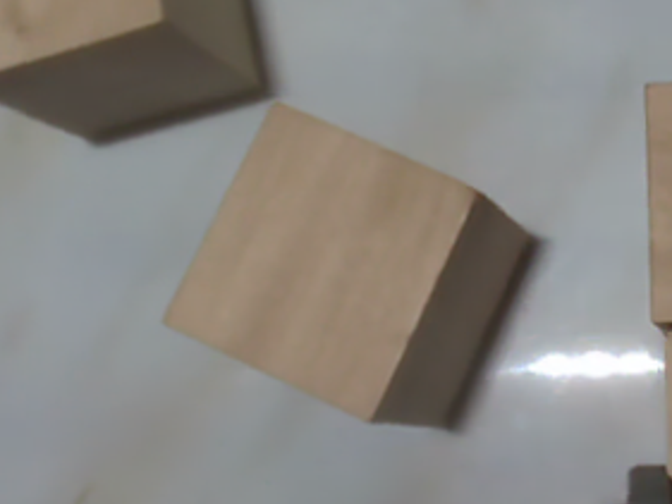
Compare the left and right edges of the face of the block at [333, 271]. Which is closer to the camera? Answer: Right
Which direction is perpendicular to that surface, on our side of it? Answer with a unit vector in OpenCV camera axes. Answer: (-0.33, -0.15, -0.93)
